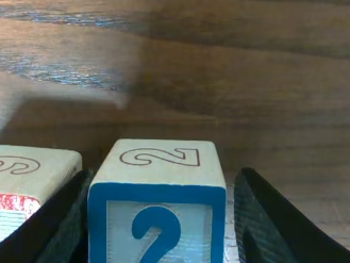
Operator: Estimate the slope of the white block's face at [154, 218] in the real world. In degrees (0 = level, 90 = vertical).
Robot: 0 degrees
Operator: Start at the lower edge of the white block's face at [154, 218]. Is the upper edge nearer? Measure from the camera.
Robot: Yes
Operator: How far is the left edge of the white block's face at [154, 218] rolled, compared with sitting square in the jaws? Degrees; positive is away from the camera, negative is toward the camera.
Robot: 3
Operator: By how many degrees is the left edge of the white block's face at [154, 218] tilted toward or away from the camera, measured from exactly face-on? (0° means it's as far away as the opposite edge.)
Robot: Away from the camera by 5 degrees
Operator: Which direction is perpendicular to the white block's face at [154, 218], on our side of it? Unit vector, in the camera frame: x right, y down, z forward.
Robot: x=-0.03, y=0.27, z=-0.96
